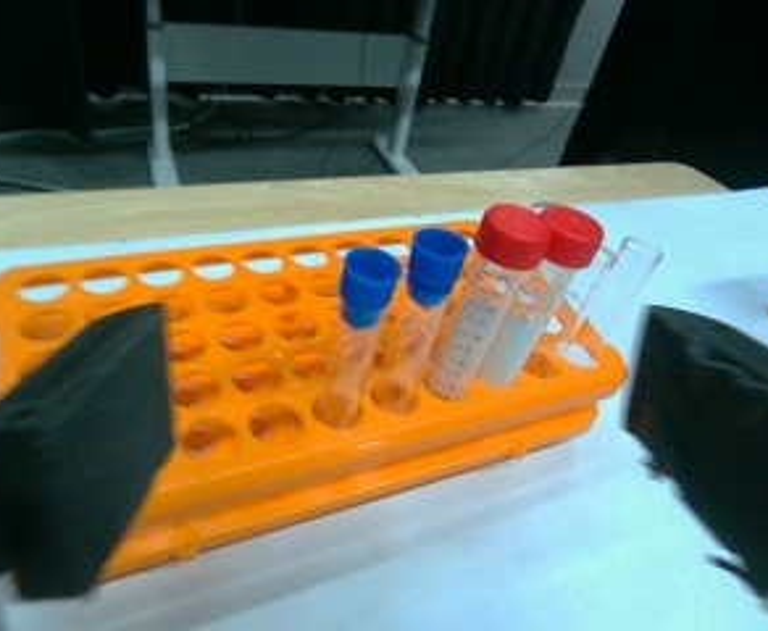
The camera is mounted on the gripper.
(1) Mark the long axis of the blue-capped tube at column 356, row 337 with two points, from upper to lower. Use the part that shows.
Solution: column 376, row 248 and column 335, row 427
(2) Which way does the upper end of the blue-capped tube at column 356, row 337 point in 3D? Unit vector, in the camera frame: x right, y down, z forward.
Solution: [0.18, -0.65, -0.74]
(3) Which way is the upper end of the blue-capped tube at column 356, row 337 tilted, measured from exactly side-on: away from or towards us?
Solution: towards
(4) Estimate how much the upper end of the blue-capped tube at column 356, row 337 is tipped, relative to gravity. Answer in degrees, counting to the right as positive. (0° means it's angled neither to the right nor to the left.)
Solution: 1
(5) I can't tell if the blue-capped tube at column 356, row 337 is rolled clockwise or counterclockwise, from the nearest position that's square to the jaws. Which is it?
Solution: CW
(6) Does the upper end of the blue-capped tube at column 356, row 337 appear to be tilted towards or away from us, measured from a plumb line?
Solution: towards
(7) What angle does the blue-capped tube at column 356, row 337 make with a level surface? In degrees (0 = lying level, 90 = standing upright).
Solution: 81 degrees
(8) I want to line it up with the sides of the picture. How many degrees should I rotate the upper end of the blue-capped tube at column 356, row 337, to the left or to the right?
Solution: turn it 13 degrees left
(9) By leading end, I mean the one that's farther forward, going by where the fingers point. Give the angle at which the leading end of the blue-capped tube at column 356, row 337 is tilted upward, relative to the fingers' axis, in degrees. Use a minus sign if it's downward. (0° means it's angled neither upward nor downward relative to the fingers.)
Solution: -59
